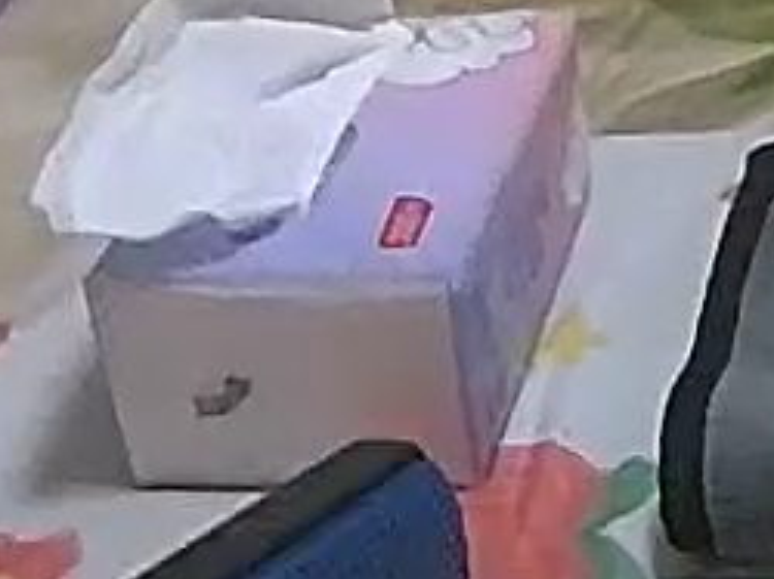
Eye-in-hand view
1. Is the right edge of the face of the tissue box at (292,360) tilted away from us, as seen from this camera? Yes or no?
no
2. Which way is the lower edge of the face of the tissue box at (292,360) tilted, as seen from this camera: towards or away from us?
away from us
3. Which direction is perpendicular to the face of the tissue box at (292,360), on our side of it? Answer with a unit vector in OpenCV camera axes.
x=-0.26, y=0.45, z=-0.86
